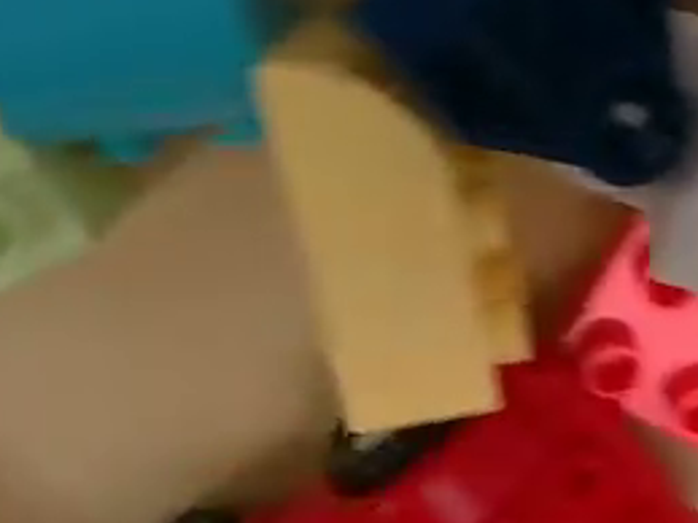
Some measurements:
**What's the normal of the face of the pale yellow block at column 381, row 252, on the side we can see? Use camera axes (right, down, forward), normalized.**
x=-0.16, y=0.40, z=-0.90

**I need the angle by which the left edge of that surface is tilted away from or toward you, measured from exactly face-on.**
8 deg away.

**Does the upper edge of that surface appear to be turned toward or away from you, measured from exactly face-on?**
Toward.

